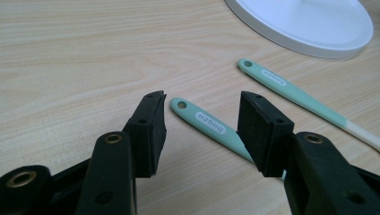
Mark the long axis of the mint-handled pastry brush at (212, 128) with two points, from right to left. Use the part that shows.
(256, 158) and (171, 100)
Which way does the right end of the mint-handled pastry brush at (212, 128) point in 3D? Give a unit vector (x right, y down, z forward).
(0.82, 0.55, -0.16)
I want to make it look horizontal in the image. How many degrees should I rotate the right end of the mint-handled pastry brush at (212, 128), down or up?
turn it up by 34 degrees
